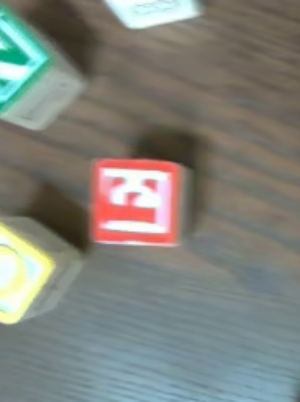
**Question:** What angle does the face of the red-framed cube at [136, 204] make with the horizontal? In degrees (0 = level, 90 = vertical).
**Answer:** 1°.

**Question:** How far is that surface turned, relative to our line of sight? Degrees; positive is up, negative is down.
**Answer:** 2

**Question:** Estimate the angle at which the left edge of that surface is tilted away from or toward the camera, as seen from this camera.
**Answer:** Away by 17°.

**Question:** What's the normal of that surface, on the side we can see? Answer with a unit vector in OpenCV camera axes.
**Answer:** [-0.27, -0.03, -0.96]

